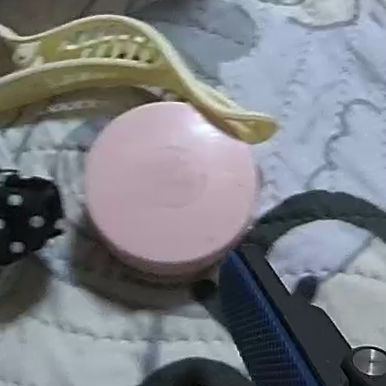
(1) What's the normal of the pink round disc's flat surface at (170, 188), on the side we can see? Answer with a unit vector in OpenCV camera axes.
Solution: [0.05, -0.36, -0.93]
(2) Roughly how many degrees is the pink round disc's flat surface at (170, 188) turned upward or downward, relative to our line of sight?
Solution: upward by 22°
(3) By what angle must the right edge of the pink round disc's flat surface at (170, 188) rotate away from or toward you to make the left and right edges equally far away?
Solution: turn it toward me by 1°
